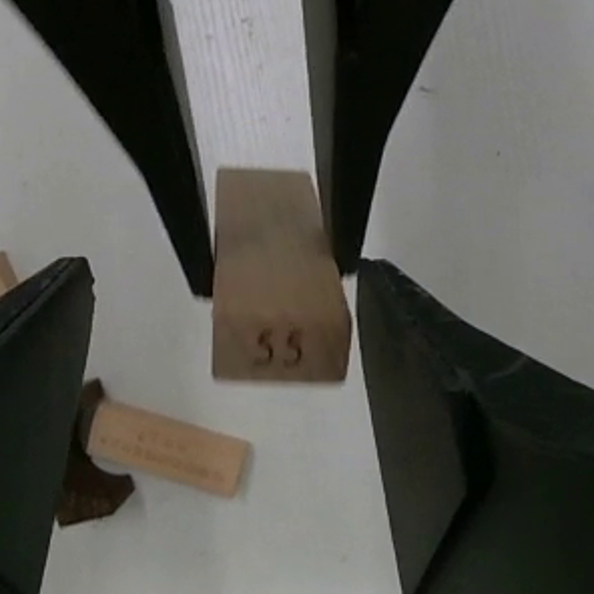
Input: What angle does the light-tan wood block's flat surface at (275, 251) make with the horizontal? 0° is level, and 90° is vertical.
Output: 69°
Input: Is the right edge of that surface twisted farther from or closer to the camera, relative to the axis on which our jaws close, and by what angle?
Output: Farther by 3°
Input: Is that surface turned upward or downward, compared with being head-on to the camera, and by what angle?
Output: Up by 63°
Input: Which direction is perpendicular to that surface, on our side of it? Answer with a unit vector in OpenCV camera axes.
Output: x=0.08, y=-0.86, z=-0.51
